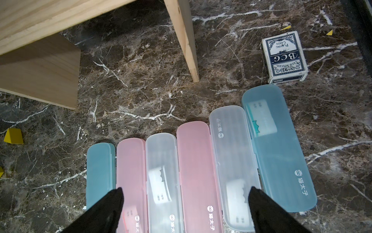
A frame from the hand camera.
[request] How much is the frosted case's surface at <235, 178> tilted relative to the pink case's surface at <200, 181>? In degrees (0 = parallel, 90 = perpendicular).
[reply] 1 degree
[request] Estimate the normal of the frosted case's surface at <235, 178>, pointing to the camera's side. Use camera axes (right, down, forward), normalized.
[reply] x=-0.24, y=-0.22, z=-0.95
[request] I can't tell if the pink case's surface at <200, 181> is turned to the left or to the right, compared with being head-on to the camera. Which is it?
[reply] to the left
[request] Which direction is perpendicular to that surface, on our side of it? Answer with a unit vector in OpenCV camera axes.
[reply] x=-0.24, y=-0.23, z=-0.94
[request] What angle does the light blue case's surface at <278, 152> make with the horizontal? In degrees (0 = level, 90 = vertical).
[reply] 1 degree
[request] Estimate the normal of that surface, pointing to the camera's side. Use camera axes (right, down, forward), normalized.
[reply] x=-0.25, y=-0.22, z=-0.94
